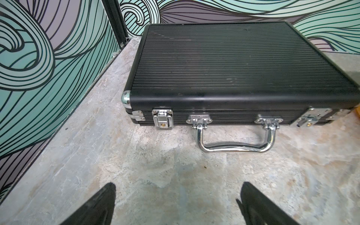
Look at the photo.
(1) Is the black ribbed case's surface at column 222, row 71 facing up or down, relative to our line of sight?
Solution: Up.
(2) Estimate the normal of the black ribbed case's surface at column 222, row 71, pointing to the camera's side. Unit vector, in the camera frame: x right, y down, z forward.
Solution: (0.00, -0.58, -0.82)
